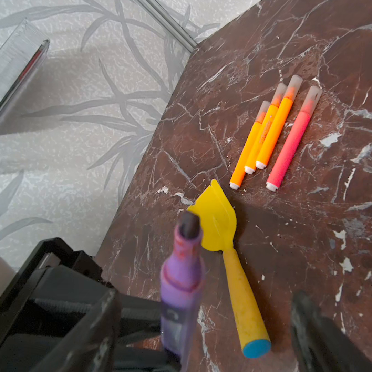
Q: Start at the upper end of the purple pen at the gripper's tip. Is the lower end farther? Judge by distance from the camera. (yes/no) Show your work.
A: Ends: lower [172, 370]; upper [191, 211]
Axis, upper to lower (right, down, forward): (-0.09, 0.84, 0.53)
Result: Yes.
